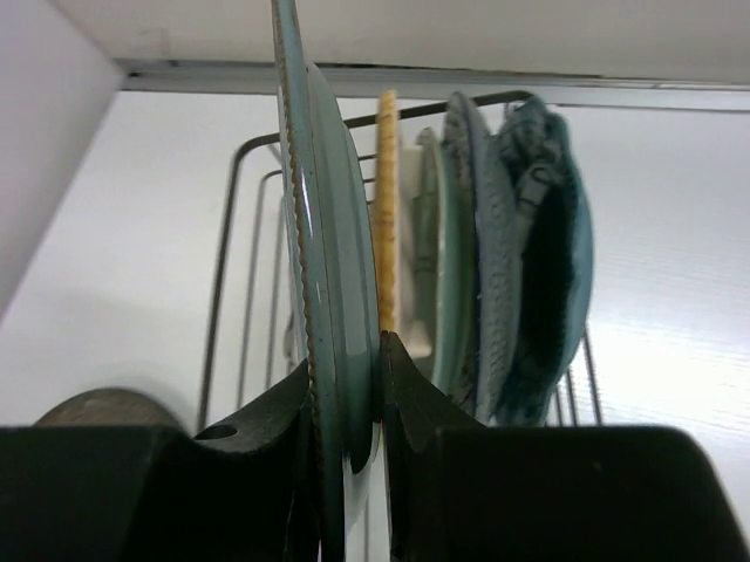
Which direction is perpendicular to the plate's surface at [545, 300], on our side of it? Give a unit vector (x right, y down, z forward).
(-0.98, -0.01, -0.21)
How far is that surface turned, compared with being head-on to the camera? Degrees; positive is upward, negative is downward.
0
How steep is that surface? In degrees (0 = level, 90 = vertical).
63°
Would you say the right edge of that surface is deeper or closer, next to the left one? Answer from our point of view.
closer
